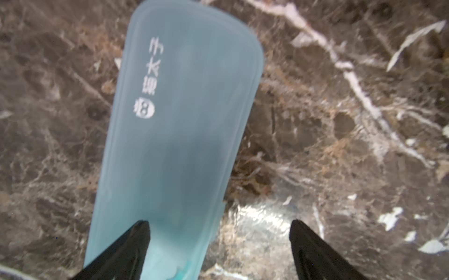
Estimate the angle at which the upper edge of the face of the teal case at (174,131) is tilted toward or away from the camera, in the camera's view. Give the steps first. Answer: Normal (right, down, forward): [0.06, 0.18, -0.98]
Result: 8 degrees toward
